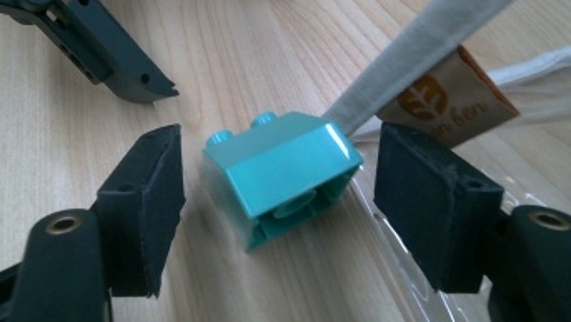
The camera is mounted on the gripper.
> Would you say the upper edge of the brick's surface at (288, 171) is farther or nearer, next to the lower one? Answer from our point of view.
Farther
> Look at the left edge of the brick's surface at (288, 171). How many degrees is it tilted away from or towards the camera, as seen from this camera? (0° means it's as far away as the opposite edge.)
7° towards the camera
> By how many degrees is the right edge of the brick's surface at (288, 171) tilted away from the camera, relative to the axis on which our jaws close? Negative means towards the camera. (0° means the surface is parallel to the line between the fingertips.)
1
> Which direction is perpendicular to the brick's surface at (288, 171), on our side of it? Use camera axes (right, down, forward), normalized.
x=0.11, y=-0.42, z=-0.90
